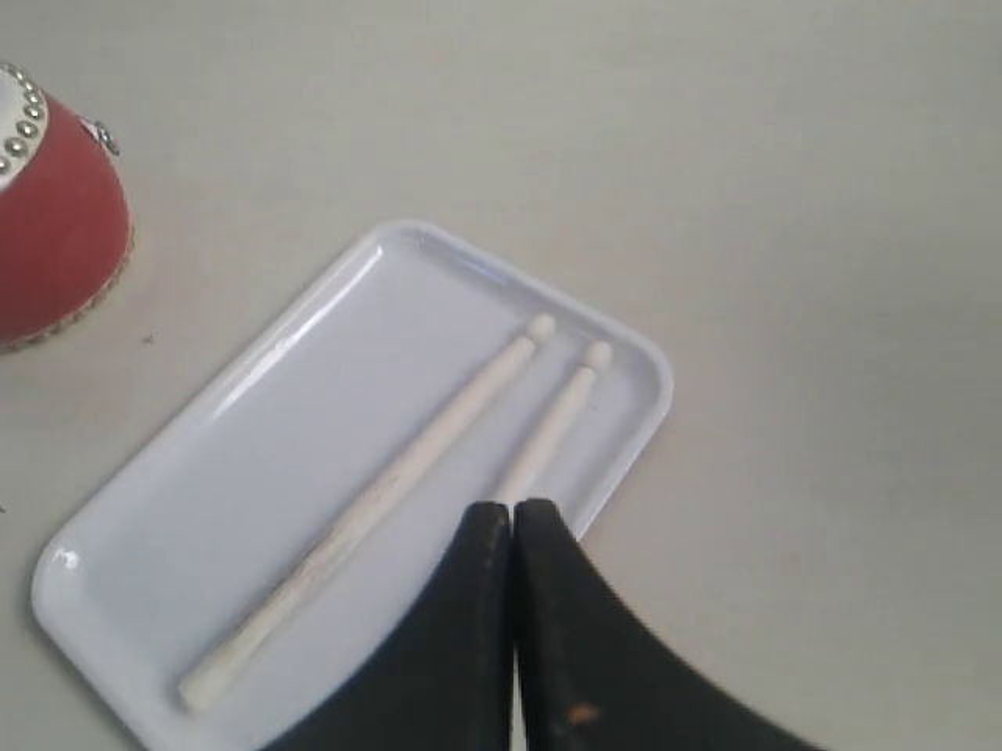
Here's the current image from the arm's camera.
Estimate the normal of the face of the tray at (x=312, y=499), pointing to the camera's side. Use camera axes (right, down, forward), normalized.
(-0.12, -0.50, -0.86)
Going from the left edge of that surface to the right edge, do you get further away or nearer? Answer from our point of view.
nearer
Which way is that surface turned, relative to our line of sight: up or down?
up
